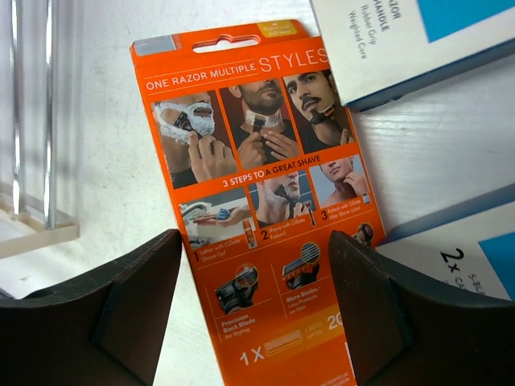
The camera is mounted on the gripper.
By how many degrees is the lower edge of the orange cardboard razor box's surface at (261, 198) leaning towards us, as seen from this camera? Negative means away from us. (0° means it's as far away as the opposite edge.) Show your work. Normal (right, down, forward): [0.21, -0.09, -0.97]
Result: 4
